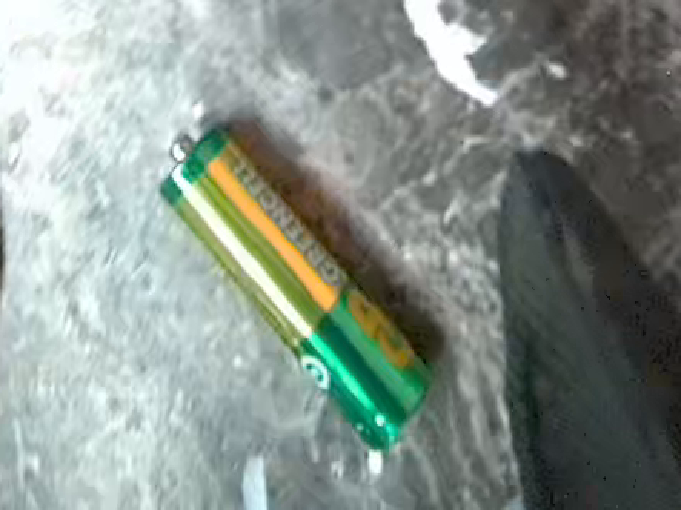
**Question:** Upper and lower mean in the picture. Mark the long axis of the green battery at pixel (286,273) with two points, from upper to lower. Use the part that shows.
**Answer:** (177,138) and (408,424)

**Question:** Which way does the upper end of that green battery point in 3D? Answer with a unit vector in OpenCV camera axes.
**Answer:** x=-0.71, y=-0.69, z=-0.14

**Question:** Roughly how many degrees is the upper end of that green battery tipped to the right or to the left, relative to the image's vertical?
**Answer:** To the left by 39 deg.

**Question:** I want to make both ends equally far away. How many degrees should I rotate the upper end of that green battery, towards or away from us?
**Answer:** Turn it away from us by 7 deg.

